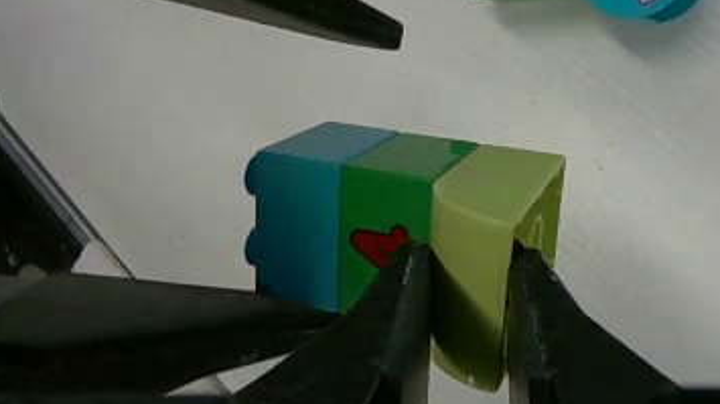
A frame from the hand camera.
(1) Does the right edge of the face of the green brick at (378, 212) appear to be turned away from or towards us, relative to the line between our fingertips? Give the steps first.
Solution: Normal (right, down, forward): (-0.48, 0.24, -0.84)
Line between the fingertips: (0.99, 0.00, -0.15)
Result: towards us
